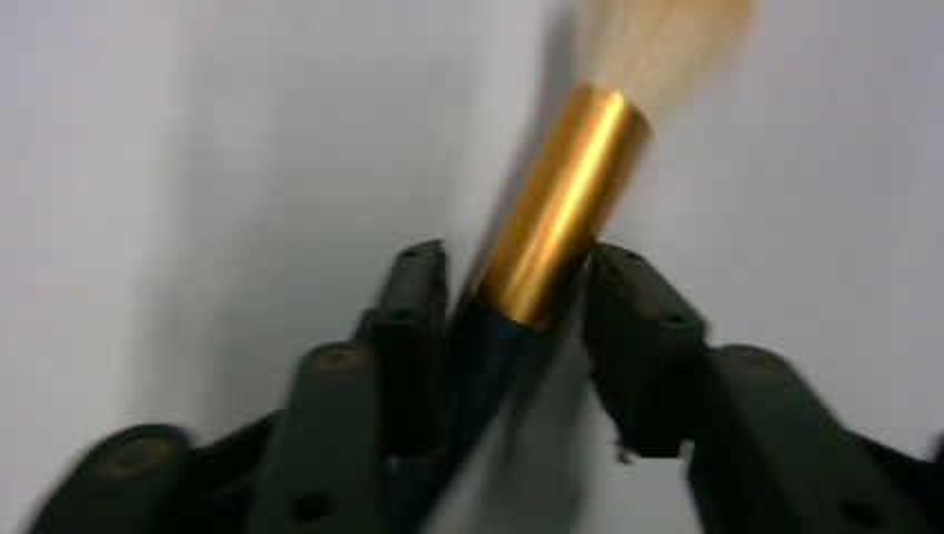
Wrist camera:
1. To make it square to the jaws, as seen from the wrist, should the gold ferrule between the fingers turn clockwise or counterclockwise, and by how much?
Turn it 27 degrees counterclockwise.
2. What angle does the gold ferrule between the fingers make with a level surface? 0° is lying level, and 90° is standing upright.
0 degrees.
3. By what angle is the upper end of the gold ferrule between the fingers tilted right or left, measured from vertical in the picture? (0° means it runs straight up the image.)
26 degrees right.
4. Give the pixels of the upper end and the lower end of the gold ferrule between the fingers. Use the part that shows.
(620, 93) and (508, 318)
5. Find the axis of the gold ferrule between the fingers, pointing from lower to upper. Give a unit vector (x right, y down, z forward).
x=0.44, y=-0.90, z=-0.03
